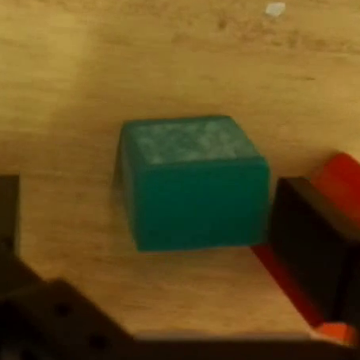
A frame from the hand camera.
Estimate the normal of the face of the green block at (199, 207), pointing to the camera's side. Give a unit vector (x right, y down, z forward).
x=0.20, y=0.41, z=-0.89
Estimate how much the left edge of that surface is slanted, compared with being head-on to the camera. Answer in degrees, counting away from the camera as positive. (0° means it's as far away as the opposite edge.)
-15
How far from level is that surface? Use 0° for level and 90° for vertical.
1°
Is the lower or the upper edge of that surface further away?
lower
